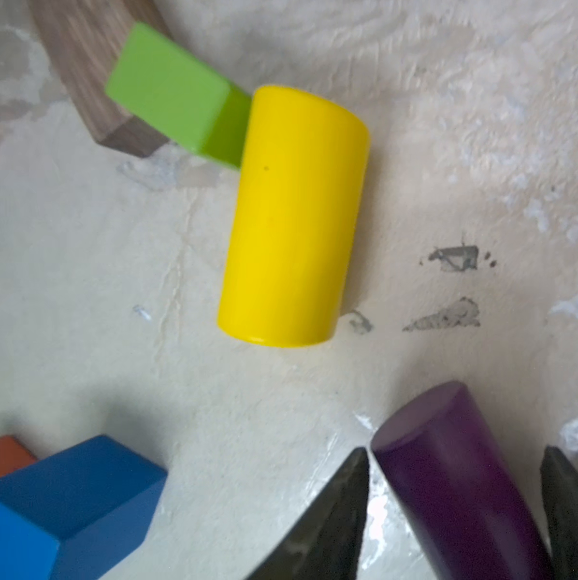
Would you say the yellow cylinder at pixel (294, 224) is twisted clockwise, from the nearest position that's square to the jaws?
Yep.
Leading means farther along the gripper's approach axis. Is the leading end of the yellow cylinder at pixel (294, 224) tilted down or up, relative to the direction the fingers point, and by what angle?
Up by 70°.
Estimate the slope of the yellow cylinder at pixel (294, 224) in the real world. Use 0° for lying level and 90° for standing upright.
2°.
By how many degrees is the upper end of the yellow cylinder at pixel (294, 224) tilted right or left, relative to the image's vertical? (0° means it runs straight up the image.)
Right by 10°.
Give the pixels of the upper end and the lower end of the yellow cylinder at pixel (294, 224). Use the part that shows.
(316, 96) and (273, 346)
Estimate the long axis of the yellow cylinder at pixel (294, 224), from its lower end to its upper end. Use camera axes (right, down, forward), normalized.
[0.16, -0.97, -0.21]
